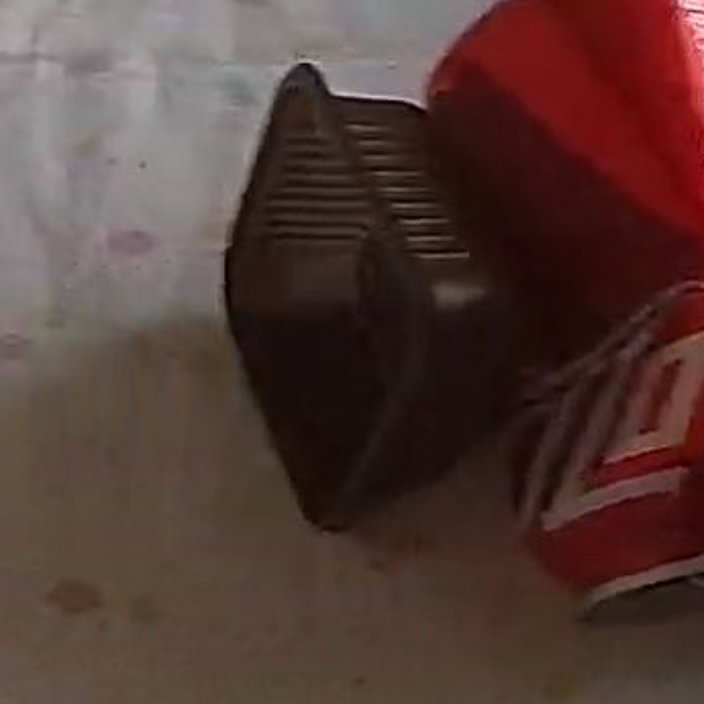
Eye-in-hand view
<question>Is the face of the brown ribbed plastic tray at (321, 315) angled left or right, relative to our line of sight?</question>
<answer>Left</answer>
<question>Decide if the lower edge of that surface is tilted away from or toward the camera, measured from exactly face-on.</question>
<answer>Away</answer>
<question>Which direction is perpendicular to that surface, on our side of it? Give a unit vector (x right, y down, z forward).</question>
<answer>(-0.89, 0.11, -0.45)</answer>
